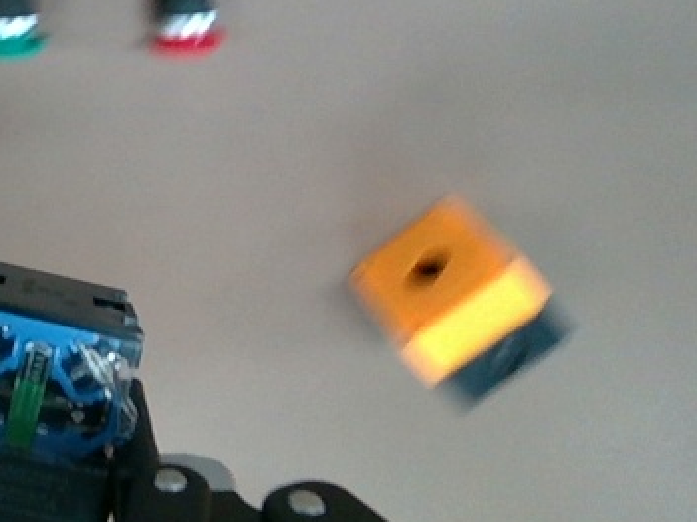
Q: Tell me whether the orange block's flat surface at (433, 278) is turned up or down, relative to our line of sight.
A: up
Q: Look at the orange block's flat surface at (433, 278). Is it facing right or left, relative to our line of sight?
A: left
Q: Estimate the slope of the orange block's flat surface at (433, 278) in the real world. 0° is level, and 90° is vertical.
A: 89°
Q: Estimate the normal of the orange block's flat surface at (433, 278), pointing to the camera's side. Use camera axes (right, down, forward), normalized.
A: x=-0.51, y=-0.58, z=-0.64
